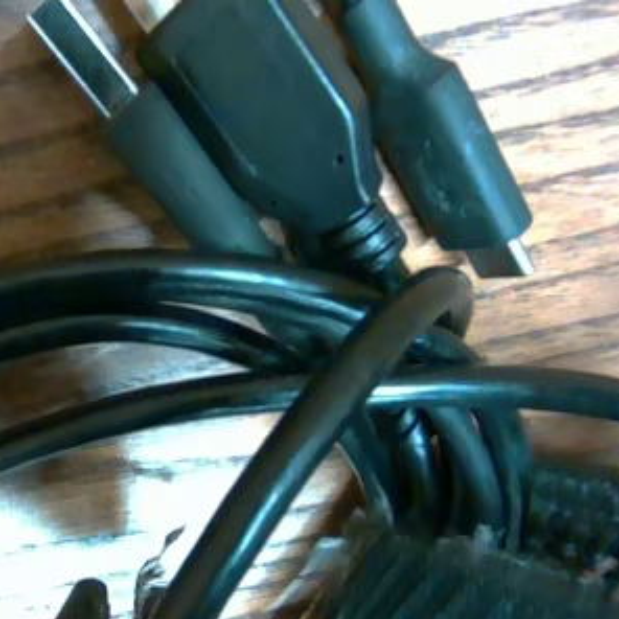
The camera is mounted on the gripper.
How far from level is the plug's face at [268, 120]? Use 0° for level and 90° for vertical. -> 23°
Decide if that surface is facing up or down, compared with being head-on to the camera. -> down
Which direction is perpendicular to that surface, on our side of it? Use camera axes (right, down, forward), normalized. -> [0.01, 0.41, -0.91]
